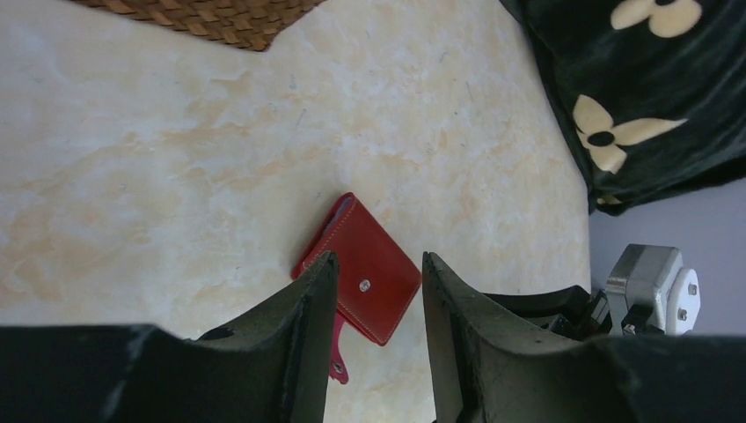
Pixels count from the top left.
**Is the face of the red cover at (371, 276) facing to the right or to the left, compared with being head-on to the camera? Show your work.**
Normal (right, down, forward): x=0.66, y=0.02, z=-0.75
Result: right

